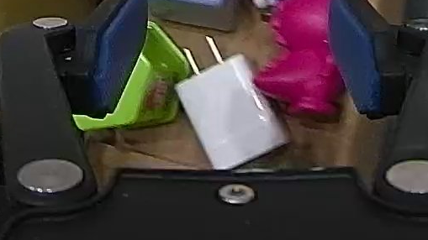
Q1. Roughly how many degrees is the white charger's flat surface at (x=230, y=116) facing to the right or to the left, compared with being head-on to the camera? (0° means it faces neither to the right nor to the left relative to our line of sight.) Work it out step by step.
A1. Normal (right, down, forward): x=-0.32, y=0.01, z=-0.95
Result: to the left by 17 degrees

